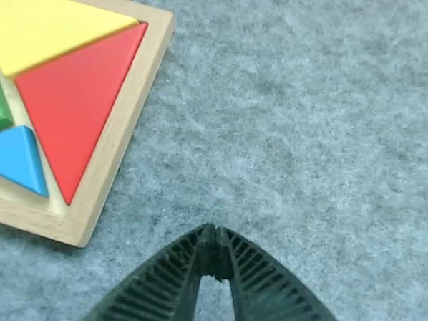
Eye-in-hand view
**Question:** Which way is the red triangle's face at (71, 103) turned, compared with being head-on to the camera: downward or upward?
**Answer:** Up

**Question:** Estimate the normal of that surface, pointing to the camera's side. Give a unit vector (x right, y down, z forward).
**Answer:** (-0.01, -0.26, -0.97)

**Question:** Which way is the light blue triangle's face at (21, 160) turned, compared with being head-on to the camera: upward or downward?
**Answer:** Up

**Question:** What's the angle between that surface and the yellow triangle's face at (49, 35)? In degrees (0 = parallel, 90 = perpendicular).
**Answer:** 2°

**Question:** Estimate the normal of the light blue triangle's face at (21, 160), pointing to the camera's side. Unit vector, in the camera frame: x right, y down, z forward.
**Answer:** (-0.05, -0.26, -0.97)

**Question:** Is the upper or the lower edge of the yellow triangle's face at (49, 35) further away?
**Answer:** Upper

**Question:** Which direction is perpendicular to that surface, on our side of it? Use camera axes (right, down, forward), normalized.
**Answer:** (-0.03, -0.27, -0.96)

